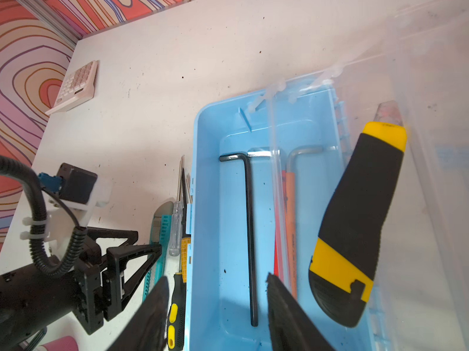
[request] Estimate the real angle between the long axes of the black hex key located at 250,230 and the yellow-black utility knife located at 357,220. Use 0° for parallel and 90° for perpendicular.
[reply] 25 deg
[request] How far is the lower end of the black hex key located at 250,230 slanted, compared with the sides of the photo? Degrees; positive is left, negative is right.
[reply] -2
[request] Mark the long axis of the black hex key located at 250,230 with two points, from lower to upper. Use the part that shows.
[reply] 254,326 and 247,151
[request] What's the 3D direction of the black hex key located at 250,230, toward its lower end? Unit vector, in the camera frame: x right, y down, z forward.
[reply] (0.02, 0.96, -0.27)
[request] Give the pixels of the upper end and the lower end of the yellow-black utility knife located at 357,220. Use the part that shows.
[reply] 387,122 and 328,317
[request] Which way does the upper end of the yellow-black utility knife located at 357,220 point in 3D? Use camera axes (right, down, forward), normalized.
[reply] (0.39, -0.90, 0.18)
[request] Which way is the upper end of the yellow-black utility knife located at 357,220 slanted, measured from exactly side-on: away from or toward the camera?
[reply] away from the camera
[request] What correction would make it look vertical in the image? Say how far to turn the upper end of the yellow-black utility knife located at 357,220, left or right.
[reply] turn it 17 deg left
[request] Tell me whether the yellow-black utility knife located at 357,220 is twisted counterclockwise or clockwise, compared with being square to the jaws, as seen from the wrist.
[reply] clockwise
